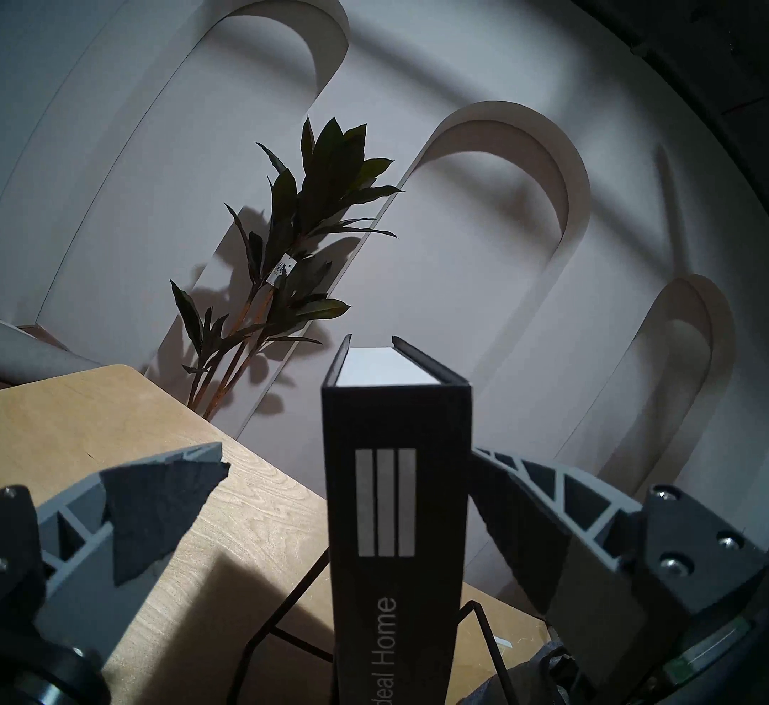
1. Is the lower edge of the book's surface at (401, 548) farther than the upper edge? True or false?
true
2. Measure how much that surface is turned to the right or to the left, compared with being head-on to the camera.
5 degrees right
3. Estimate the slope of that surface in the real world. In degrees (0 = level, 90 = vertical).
90 degrees
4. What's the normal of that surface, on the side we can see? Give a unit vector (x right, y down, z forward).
(0.05, 0.11, -0.99)
